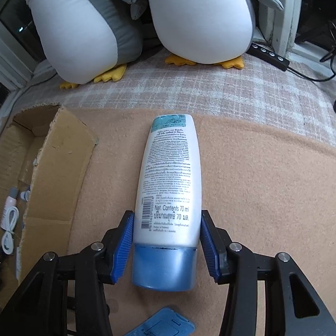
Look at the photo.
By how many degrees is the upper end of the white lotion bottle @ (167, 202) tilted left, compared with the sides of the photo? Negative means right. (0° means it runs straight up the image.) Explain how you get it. Ends: upper (174, 113); lower (159, 290)
Result: -5
